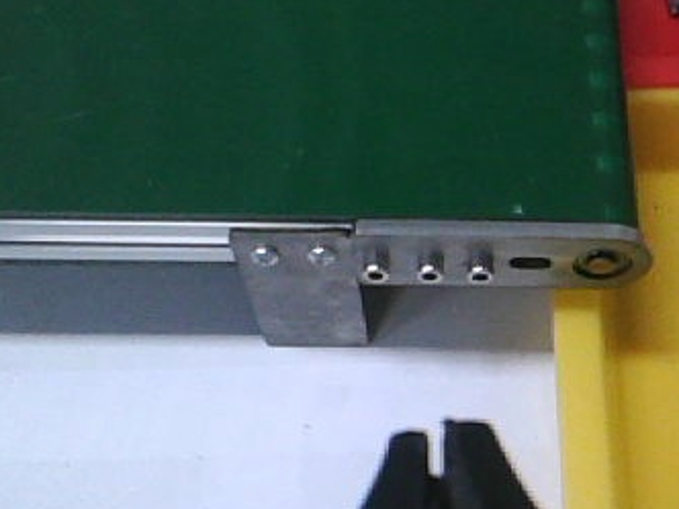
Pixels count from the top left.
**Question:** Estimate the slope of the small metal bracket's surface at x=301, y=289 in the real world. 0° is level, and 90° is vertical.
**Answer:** 90°

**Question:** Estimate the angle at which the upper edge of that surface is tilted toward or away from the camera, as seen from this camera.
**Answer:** 62° toward

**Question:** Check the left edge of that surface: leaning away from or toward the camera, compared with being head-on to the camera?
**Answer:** away

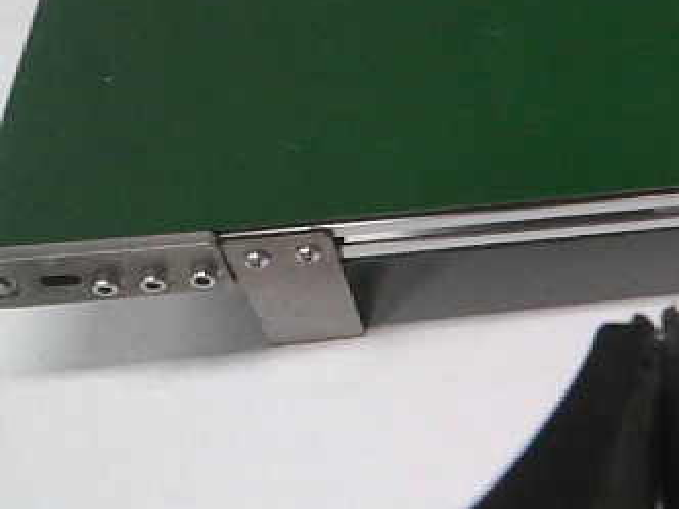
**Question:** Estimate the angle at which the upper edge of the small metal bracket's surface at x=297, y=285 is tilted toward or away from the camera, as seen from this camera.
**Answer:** 58° toward

